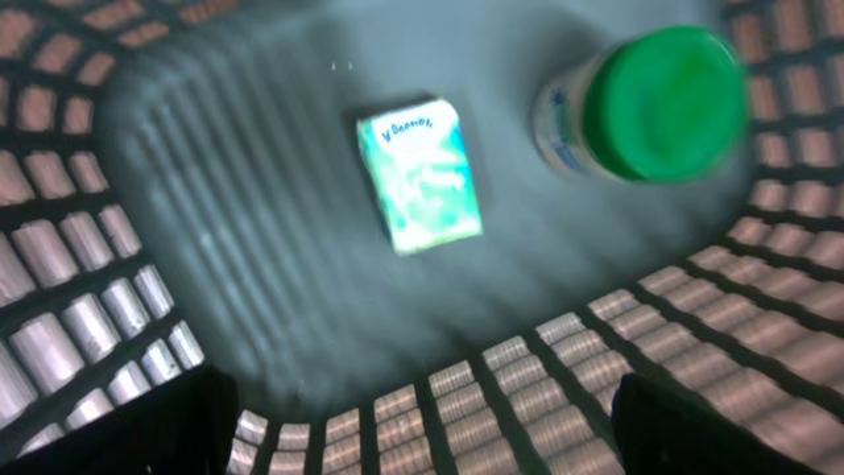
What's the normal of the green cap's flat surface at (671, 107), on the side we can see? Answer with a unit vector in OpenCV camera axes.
(0.05, 0.16, -0.99)
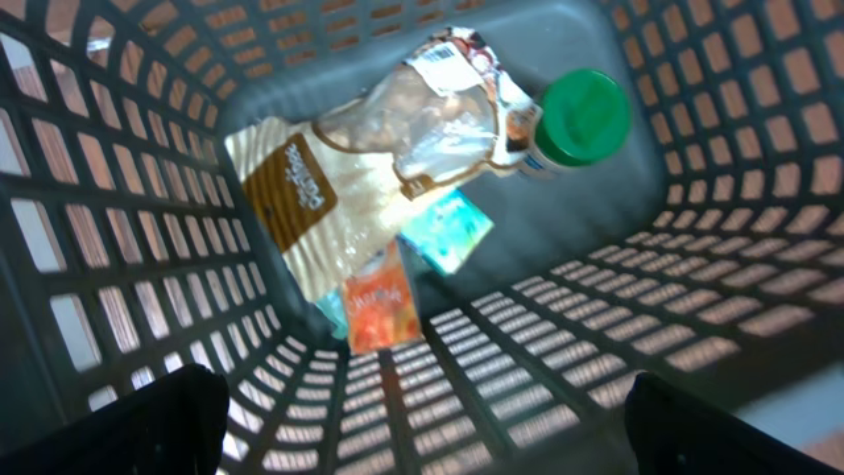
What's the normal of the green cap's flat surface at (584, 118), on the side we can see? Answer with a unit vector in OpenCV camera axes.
(0.06, -0.04, -1.00)
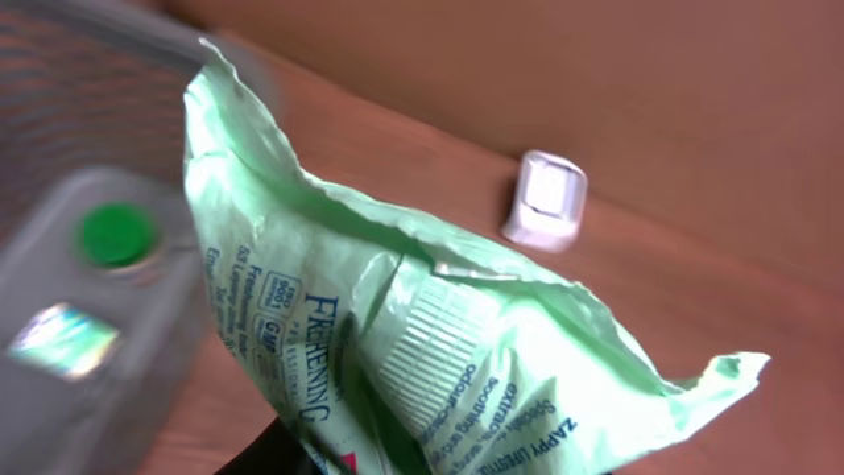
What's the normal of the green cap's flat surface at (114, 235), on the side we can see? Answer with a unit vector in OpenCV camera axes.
(0.22, -0.34, -0.91)
